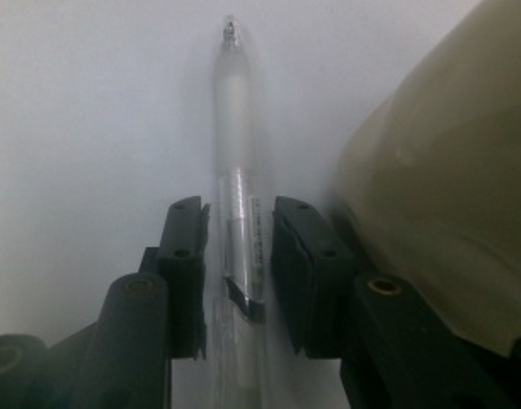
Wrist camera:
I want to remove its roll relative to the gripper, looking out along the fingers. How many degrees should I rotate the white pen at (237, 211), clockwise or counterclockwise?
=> turn it clockwise by 1°
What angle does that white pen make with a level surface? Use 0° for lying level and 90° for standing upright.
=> 6°
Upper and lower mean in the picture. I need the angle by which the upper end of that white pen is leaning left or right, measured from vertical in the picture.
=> left by 2°
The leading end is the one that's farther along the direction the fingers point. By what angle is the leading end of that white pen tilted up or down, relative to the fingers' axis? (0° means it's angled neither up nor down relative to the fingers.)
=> up by 54°
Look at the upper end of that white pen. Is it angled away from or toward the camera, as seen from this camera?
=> away from the camera
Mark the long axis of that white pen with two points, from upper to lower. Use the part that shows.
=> (229, 19) and (244, 408)
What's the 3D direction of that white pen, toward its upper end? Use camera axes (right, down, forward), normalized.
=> (-0.06, -0.95, 0.30)
